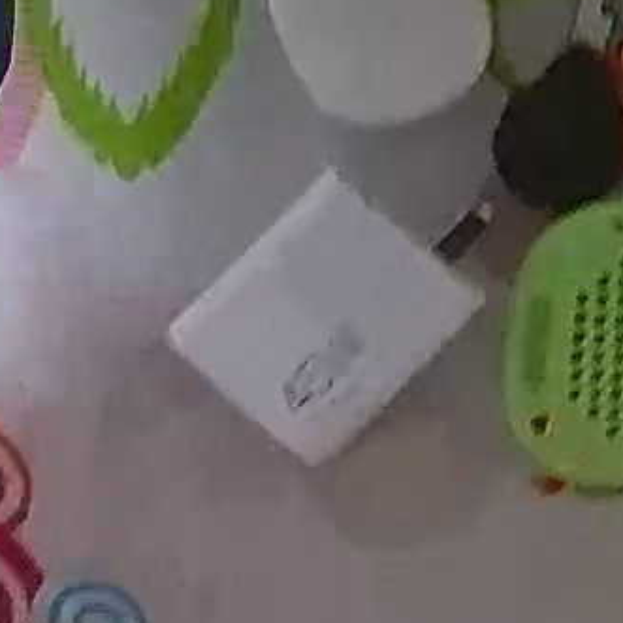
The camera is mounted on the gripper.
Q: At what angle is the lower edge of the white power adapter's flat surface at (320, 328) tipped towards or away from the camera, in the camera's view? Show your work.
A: Normal (right, down, forward): [-0.13, 0.09, -0.99]
Result: 6° away
